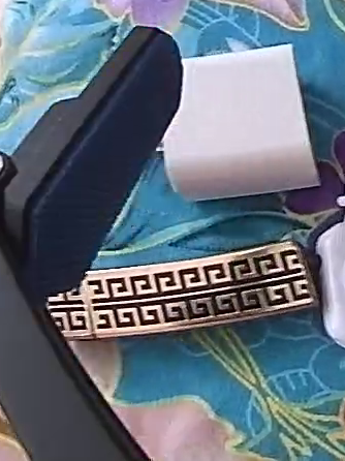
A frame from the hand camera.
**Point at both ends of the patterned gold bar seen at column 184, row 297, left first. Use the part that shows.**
column 49, row 312 and column 319, row 269

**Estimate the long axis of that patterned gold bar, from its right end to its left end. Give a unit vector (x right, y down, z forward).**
(-0.94, 0.22, 0.24)

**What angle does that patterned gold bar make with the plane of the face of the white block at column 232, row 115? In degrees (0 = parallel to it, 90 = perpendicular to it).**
0 degrees.

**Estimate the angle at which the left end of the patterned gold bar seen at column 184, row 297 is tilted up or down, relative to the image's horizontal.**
Down by 9 degrees.

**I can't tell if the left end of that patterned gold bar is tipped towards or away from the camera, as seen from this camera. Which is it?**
Away.

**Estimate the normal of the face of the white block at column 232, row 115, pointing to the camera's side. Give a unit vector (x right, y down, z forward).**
(-0.29, -0.17, -0.94)

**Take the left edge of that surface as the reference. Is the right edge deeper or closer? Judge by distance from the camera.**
Closer.

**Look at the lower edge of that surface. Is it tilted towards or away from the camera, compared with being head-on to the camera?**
Towards.

